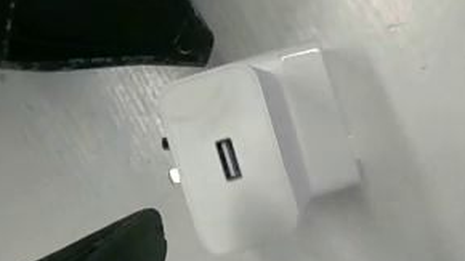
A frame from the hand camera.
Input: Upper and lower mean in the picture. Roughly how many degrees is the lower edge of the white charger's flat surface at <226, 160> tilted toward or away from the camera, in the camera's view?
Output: 7 degrees away
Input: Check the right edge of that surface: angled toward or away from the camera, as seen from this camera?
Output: toward
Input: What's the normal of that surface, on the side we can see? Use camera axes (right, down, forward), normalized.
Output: (-0.14, 0.07, -0.99)
